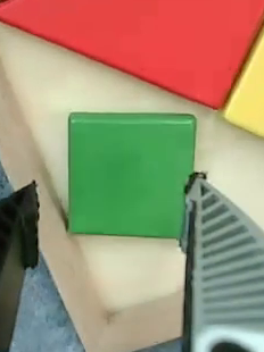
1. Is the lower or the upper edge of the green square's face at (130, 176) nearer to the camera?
upper
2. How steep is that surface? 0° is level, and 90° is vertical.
2 degrees
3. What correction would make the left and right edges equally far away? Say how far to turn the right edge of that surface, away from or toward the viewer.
turn it 1 degree away from the viewer
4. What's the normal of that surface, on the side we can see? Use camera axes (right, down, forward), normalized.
[-0.02, 0.30, -0.96]
